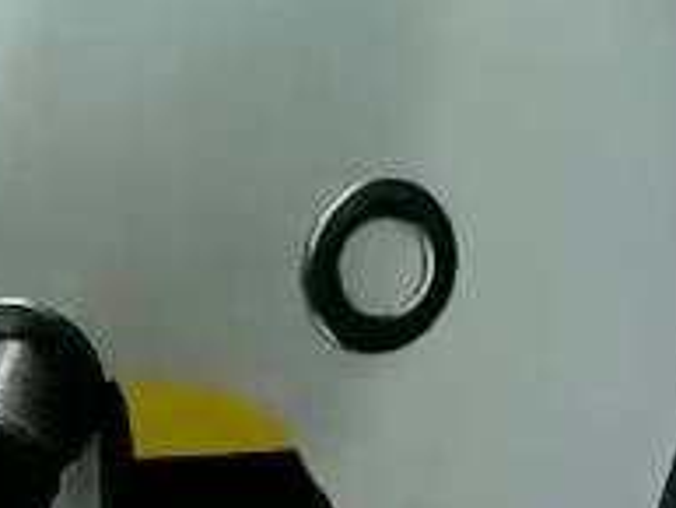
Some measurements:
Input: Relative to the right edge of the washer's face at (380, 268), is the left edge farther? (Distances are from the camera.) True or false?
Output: false
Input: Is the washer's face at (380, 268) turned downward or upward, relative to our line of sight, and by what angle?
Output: 3° downward
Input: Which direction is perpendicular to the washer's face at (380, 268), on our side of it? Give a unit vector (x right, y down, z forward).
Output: (0.36, 0.04, -0.93)
